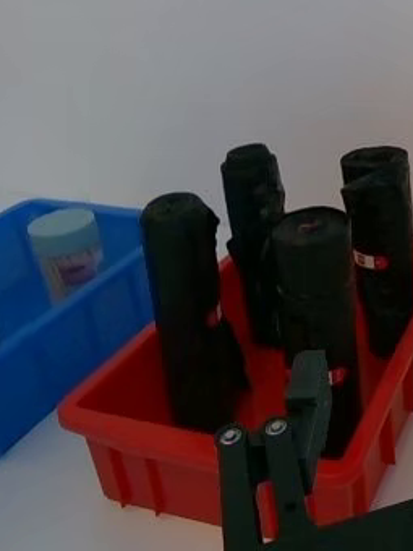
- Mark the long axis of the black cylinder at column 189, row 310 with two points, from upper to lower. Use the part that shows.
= column 170, row 193 and column 210, row 432
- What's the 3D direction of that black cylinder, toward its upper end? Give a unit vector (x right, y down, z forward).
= [-0.14, -0.84, -0.52]
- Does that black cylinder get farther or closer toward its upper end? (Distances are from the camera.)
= Closer.
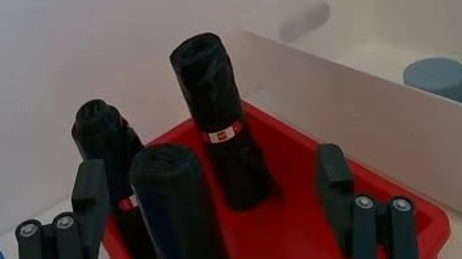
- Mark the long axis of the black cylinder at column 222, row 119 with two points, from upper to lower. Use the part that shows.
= column 194, row 36 and column 251, row 207
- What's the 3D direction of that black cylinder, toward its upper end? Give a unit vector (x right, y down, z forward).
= [-0.25, -0.77, -0.59]
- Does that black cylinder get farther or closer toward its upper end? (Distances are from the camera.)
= Closer.
